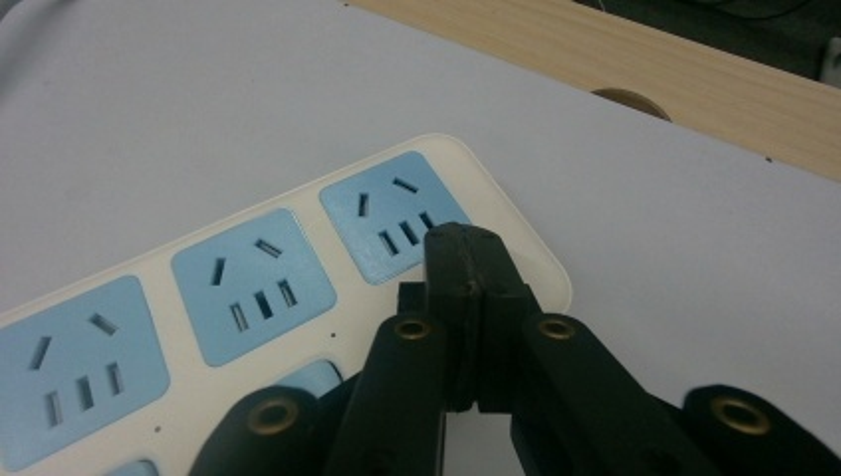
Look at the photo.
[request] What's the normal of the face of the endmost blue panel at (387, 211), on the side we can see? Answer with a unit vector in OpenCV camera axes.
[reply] x=0.04, y=-0.47, z=-0.88
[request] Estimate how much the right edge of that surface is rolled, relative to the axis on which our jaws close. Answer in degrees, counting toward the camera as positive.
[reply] -2
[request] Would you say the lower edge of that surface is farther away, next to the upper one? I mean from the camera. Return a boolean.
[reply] false
